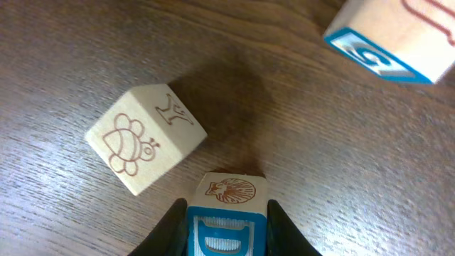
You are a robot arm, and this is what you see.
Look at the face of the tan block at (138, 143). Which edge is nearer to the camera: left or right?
Right.
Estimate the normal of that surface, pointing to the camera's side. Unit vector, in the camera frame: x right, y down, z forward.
x=-0.16, y=0.23, z=-0.96
